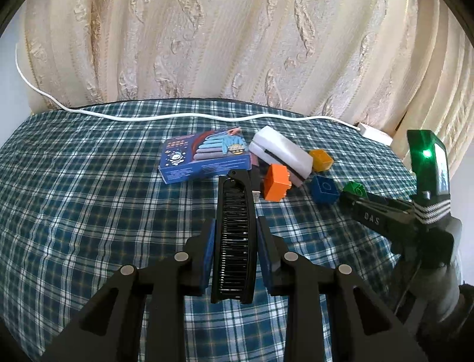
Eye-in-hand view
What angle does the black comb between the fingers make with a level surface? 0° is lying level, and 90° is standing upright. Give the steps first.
Ends: lower (236, 304); upper (233, 169)
Axis, upper to lower (right, down, forward): (0.02, 0.76, -0.64)
Up: (0.18, -0.68, -0.71)
Result: 4 degrees
